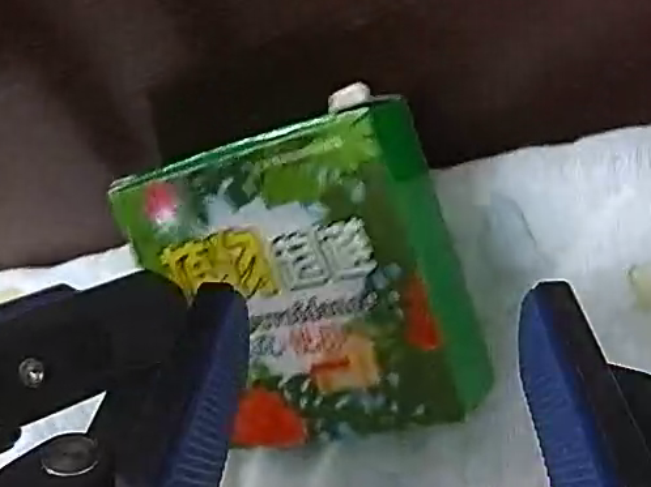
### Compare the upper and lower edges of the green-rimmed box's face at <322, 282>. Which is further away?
The lower edge

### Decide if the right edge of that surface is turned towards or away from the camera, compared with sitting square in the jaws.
Towards the camera

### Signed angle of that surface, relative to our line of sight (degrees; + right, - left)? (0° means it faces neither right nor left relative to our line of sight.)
-22

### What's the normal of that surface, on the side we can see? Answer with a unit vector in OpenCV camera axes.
(-0.36, 0.27, -0.89)

